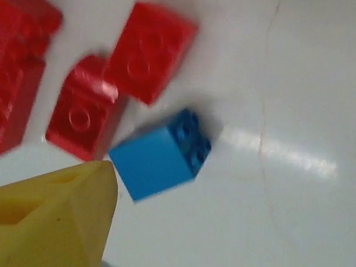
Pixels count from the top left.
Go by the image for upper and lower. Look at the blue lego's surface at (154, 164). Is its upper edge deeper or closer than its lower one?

closer

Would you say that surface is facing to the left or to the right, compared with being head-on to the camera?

left

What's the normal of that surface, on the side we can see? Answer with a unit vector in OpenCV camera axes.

x=-0.33, y=0.37, z=-0.87

